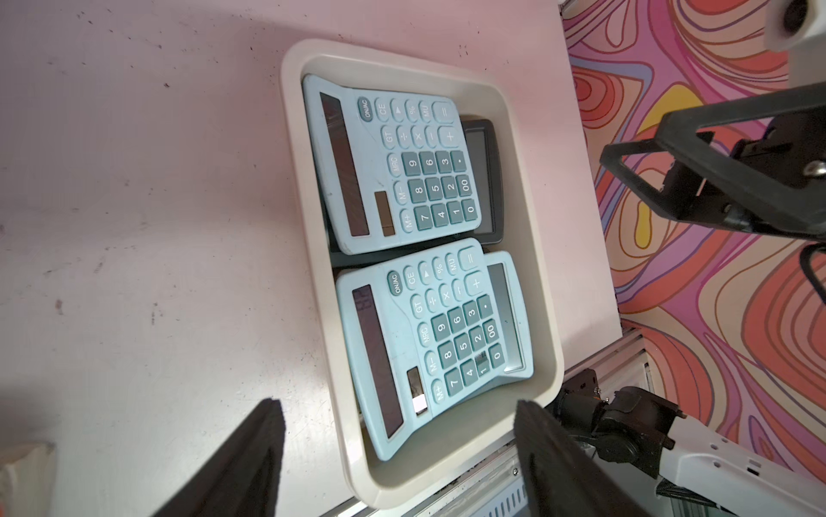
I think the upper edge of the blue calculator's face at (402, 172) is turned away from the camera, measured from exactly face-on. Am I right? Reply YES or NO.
YES
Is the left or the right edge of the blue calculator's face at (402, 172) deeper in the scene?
the right edge
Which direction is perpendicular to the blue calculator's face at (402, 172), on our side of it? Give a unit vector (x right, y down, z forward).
x=0.47, y=-0.12, z=-0.87
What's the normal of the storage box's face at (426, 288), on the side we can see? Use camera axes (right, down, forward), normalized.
x=0.52, y=-0.12, z=-0.85
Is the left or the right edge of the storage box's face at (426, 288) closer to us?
the left edge
